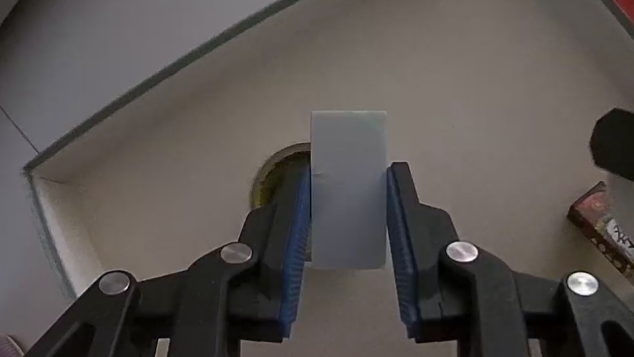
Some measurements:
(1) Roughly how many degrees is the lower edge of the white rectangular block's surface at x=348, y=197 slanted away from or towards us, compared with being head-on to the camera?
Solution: 8° away
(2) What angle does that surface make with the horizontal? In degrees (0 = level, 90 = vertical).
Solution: 15°
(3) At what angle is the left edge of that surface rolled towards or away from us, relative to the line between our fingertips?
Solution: 1° away
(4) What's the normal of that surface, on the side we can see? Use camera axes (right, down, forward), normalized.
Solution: (-0.07, 0.09, -0.99)
